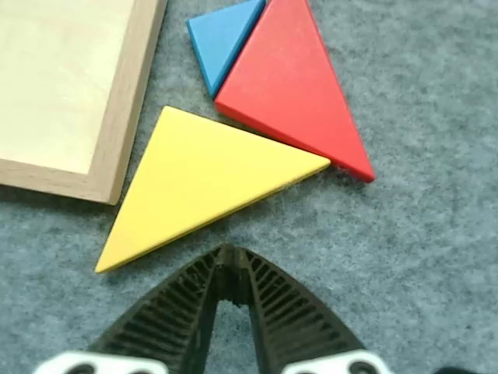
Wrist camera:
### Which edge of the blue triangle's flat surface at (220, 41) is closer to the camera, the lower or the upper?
The lower edge

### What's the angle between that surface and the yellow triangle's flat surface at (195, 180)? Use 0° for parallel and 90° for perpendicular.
1 degree

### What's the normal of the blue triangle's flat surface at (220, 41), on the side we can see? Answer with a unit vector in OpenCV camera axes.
[-0.02, -0.16, -0.99]

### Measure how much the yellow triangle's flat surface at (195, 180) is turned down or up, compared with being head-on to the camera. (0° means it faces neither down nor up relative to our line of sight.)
Up by 11 degrees

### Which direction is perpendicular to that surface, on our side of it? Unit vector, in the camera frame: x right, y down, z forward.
[-0.03, -0.17, -0.99]

